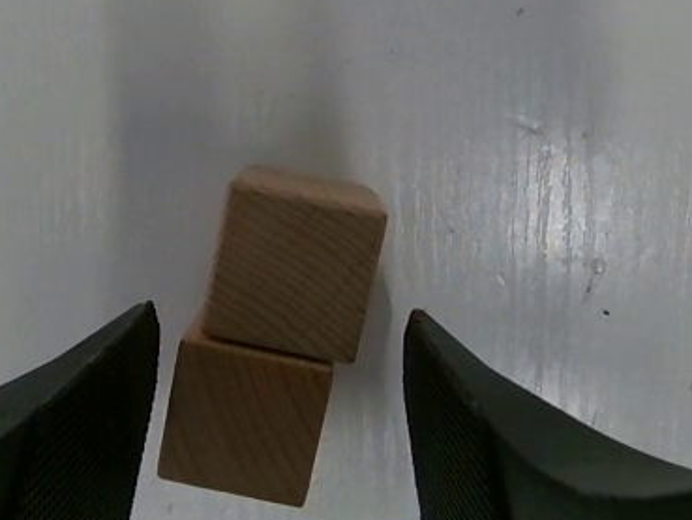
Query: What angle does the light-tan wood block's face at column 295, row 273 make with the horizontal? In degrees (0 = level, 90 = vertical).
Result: 1°
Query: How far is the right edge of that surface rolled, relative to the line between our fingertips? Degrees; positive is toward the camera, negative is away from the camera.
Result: 0
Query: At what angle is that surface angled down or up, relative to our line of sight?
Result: Down by 13°
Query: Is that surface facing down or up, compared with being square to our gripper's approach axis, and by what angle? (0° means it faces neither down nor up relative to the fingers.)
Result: Up by 40°
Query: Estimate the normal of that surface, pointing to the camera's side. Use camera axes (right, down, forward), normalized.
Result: (0.04, 0.21, -0.98)
